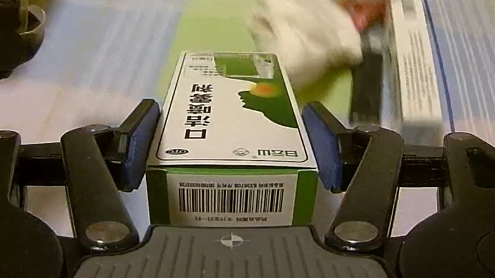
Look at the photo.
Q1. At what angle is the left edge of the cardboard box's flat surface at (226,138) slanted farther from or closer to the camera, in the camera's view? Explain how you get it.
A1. Normal (right, down, forward): (0.03, -0.81, -0.59)
Result: 1° closer

